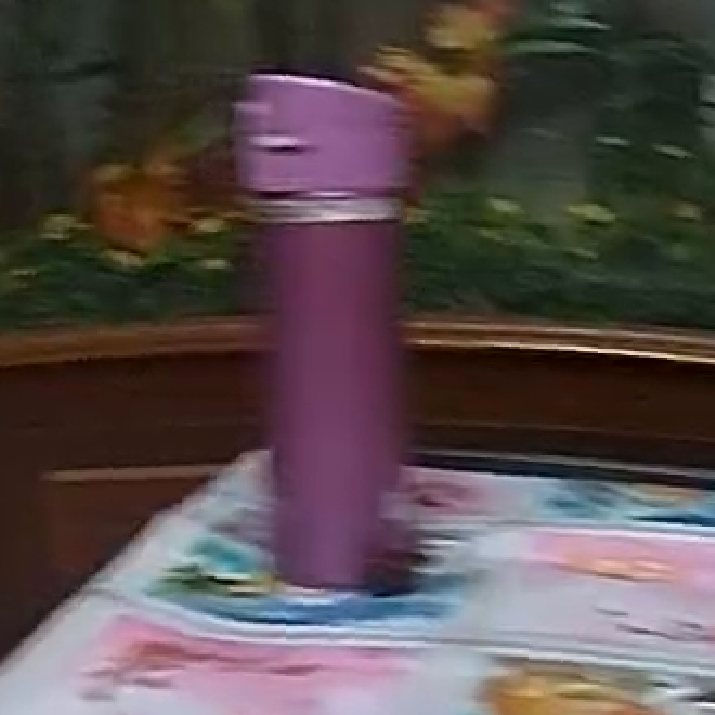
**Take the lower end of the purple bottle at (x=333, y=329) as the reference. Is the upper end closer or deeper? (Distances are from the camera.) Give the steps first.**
Ends: upper (x=323, y=70); lower (x=346, y=592)
Axis, lower to upper (right, down, forward): (-0.04, -0.98, -0.18)
Result: Closer.

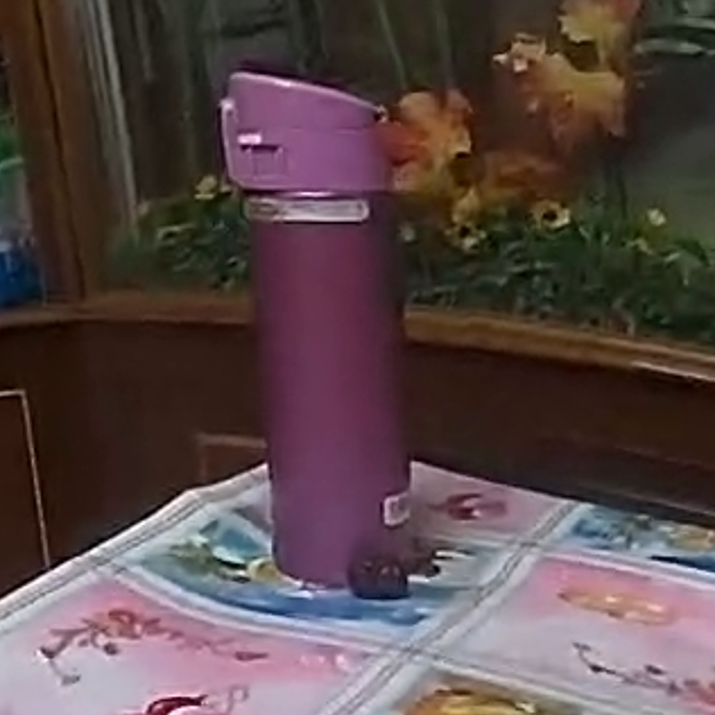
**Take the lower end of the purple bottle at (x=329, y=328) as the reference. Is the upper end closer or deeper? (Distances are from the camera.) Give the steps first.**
Ends: upper (x=297, y=70); lower (x=347, y=591)
Axis, lower to upper (right, down, forward): (-0.03, -0.98, -0.19)
Result: Closer.

